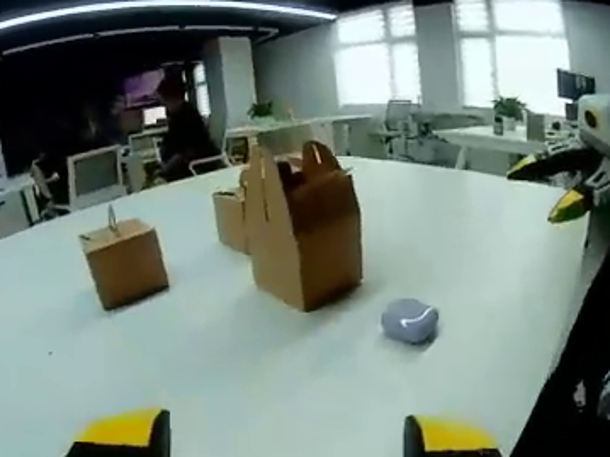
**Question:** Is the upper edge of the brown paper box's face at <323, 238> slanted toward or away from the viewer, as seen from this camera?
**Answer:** toward

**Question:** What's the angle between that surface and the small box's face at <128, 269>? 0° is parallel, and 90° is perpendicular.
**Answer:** 3°

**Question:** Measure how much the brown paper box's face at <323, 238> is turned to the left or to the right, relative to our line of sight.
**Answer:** right by 43°

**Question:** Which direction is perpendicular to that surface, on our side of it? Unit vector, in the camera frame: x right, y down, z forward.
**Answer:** x=0.64, y=0.16, z=-0.75

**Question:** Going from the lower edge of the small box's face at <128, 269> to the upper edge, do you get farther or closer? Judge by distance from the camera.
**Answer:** closer

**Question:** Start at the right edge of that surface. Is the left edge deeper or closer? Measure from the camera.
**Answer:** closer

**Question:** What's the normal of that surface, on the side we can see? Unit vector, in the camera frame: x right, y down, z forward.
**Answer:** x=0.66, y=0.19, z=-0.72

